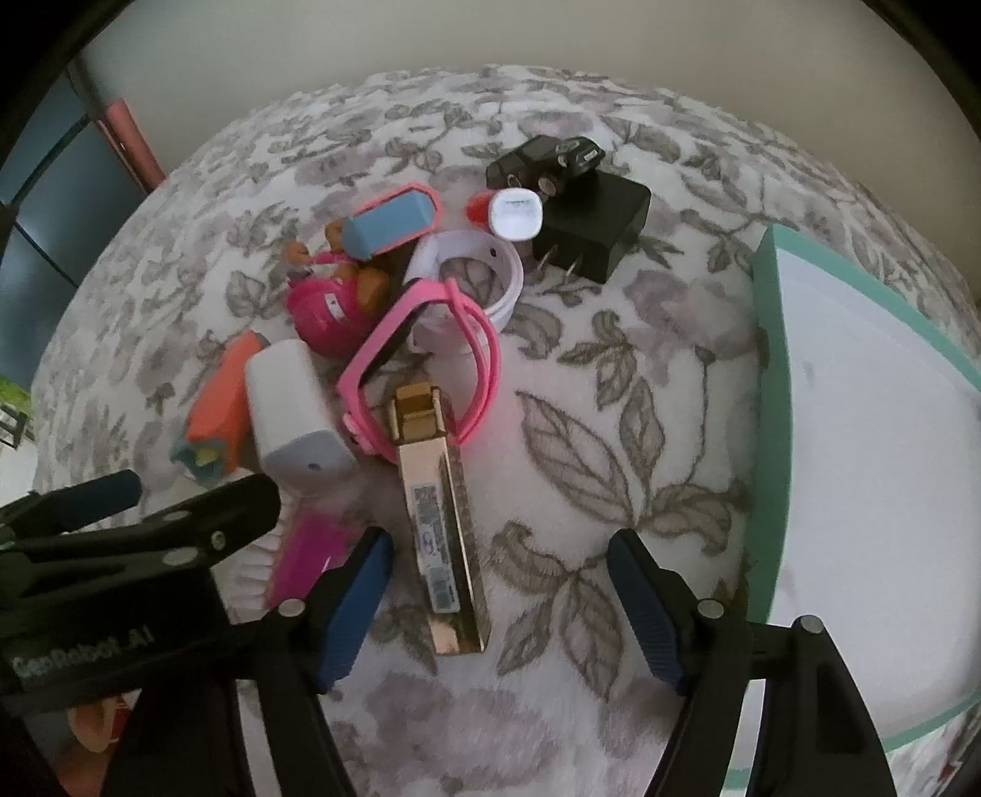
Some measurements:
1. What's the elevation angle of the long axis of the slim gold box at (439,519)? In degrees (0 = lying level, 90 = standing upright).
12 degrees.
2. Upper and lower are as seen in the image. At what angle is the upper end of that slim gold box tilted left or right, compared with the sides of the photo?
Left by 13 degrees.
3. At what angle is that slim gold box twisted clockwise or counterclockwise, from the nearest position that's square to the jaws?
Counterclockwise by 14 degrees.
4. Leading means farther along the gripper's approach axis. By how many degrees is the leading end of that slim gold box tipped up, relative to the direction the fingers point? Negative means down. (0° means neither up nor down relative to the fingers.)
66
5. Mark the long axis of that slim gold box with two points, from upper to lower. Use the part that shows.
(412,383) and (473,653)
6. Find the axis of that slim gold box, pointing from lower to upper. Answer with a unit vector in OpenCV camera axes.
x=-0.22, y=-0.95, z=0.24
